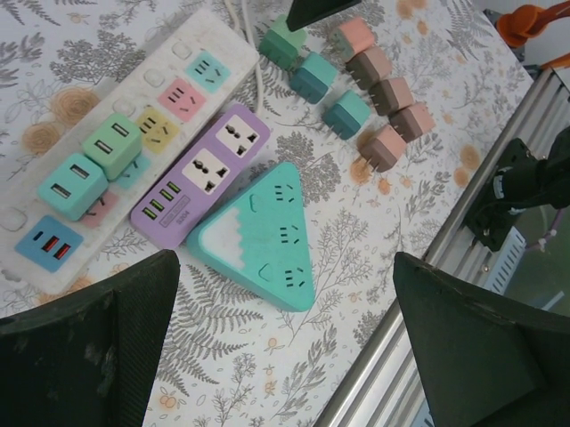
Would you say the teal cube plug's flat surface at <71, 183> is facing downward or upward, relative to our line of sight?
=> Upward.
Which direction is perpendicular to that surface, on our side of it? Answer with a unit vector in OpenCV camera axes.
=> [0.37, -0.18, -0.91]
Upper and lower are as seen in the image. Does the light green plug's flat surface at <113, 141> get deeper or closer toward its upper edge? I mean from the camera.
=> Deeper.
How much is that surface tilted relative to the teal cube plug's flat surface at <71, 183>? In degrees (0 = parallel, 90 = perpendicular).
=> 1 degree.
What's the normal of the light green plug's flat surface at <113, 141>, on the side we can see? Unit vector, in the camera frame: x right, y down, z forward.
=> [0.39, -0.17, -0.91]
